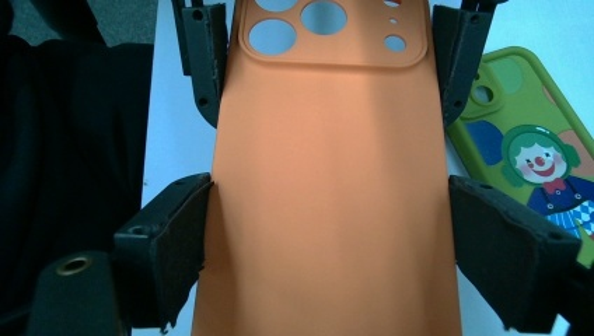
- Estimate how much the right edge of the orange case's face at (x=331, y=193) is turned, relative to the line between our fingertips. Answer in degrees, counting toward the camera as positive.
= 1
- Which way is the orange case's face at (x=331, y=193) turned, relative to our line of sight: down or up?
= up
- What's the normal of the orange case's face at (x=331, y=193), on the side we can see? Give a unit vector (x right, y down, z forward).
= [0.00, -0.22, -0.97]
